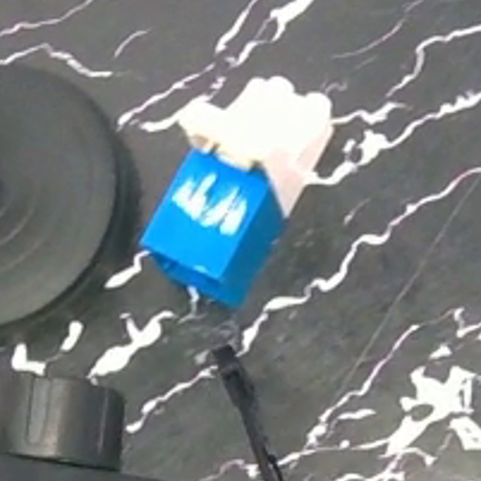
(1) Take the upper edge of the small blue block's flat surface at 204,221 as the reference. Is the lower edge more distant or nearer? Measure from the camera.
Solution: Nearer
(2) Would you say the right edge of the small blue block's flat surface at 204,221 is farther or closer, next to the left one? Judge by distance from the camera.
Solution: Closer
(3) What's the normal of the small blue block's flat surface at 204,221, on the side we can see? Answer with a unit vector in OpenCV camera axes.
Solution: (-0.16, -0.37, -0.91)
